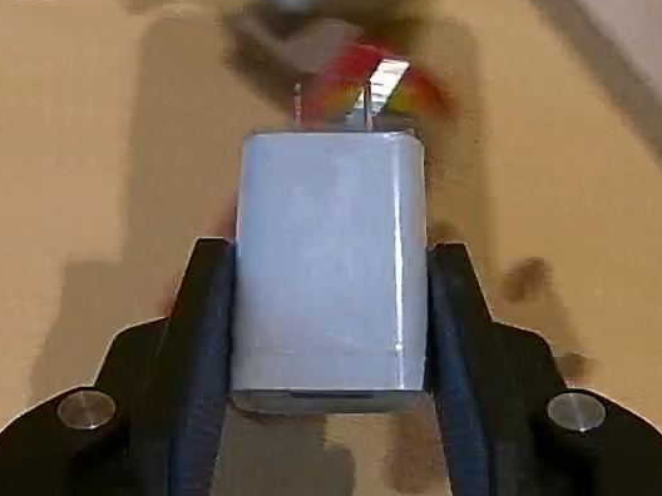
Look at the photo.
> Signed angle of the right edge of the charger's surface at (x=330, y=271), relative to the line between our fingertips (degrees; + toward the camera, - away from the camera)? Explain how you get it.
Normal (right, down, forward): (-0.03, -0.31, -0.95)
Line between the fingertips: (1.00, 0.00, 0.02)
Result: 3
